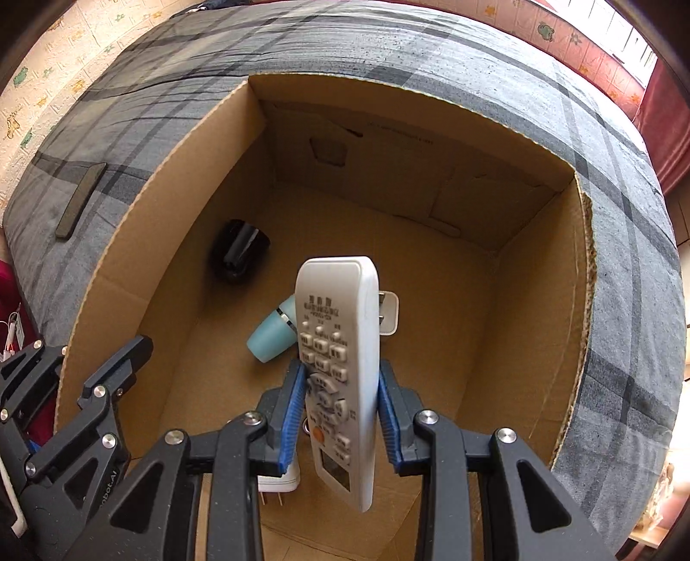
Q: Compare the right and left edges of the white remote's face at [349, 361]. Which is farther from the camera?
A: left
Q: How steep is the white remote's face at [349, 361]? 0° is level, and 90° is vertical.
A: 49°
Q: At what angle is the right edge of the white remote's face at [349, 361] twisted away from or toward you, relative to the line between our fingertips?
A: toward by 48°
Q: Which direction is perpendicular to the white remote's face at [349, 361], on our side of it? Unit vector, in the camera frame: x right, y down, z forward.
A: [-0.73, 0.06, -0.69]
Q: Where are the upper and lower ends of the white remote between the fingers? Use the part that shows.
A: [334, 257] and [347, 513]
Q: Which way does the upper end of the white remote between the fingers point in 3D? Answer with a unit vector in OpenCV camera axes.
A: [-0.05, -1.00, -0.05]
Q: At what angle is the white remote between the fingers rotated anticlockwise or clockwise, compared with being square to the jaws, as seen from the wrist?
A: anticlockwise by 3°
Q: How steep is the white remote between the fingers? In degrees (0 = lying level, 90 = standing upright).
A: 22°
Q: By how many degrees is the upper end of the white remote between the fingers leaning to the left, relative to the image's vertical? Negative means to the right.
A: 3
